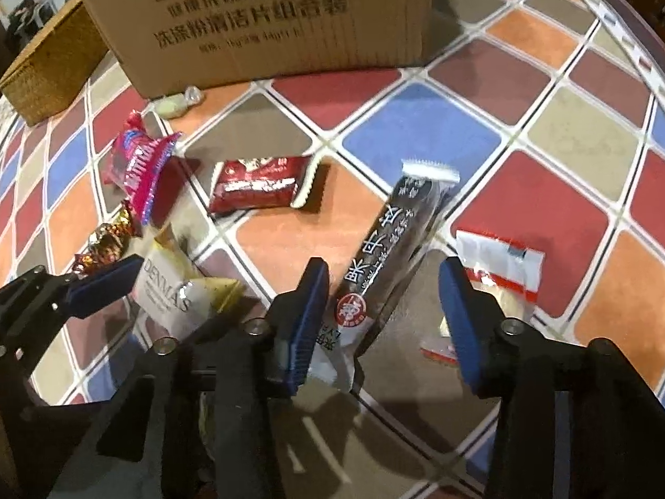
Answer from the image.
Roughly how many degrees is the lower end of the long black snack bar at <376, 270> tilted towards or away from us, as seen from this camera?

Towards by 11°

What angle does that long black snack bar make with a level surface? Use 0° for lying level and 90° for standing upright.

2°

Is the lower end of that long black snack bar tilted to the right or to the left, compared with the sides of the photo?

Left

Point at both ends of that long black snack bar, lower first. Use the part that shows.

<315, 377> and <434, 159>

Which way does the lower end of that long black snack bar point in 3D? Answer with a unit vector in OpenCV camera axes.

(-0.51, 0.85, -0.15)

